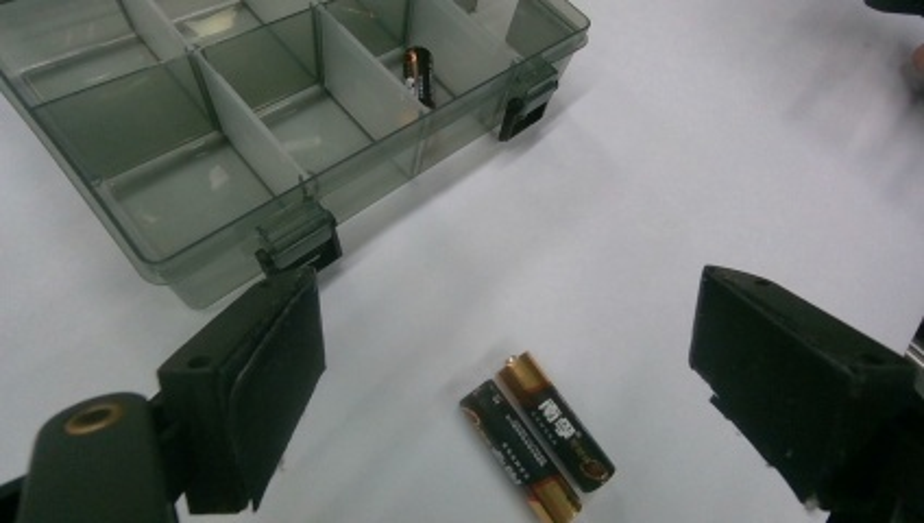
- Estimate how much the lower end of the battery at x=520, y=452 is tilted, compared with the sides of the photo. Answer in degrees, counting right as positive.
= 38
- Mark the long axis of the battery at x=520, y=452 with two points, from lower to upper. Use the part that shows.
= x=572, y=519 and x=473, y=391
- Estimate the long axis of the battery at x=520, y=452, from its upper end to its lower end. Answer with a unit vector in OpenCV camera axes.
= [0.62, 0.75, -0.25]
